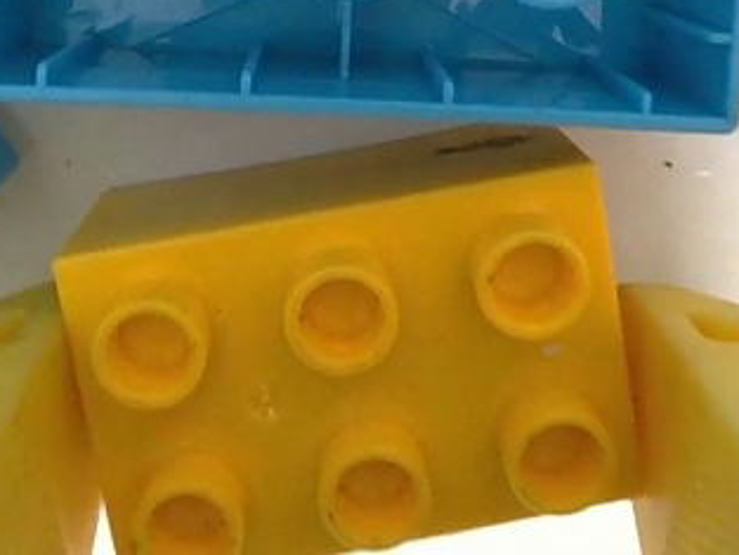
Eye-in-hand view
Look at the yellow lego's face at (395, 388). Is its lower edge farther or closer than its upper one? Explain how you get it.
Normal (right, down, forward): (0.06, 0.36, -0.93)
Result: farther
